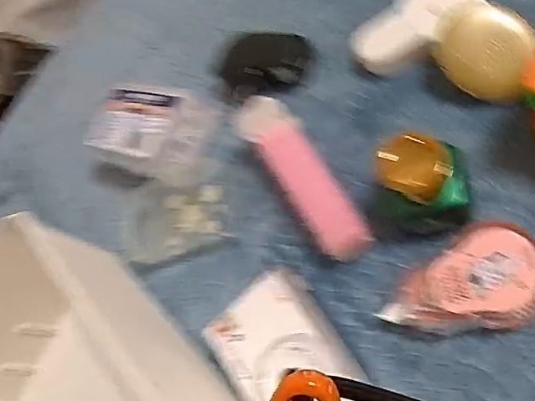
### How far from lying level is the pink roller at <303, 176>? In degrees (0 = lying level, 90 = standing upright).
5 degrees.

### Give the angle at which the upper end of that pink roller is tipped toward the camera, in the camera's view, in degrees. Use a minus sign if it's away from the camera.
-32

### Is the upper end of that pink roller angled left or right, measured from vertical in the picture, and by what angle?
Left by 33 degrees.

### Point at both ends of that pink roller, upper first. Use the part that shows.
<249, 98> and <354, 257>

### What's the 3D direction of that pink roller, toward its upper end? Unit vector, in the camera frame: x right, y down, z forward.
x=-0.43, y=-0.75, z=0.50

